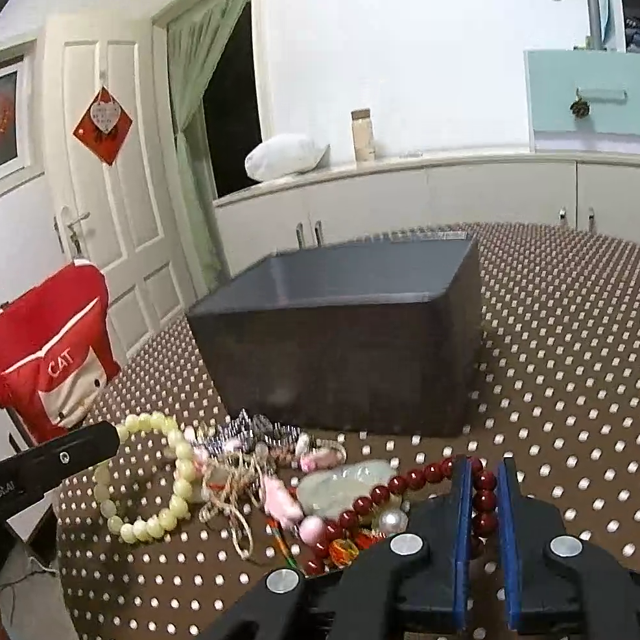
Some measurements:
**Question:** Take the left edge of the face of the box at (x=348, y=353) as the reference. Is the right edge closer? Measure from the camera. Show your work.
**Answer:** Normal (right, down, forward): (-0.44, 0.45, -0.78)
Result: Yes.

